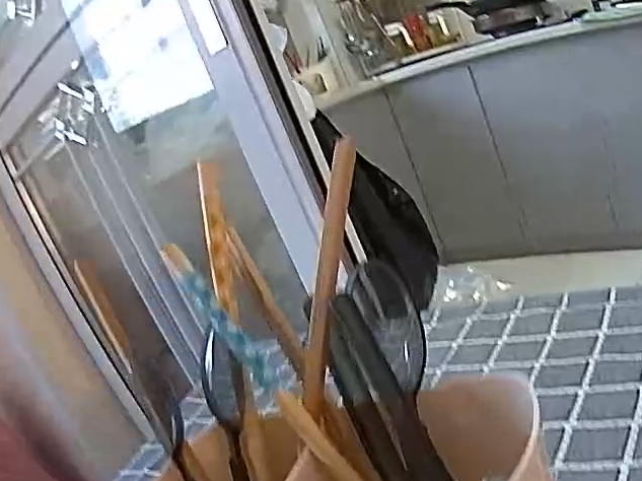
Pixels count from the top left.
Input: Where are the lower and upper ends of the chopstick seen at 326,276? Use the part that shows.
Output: 309,417 and 349,136
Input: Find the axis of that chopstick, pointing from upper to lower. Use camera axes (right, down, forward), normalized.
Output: (-0.13, 0.99, -0.03)
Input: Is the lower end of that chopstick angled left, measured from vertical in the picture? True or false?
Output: true
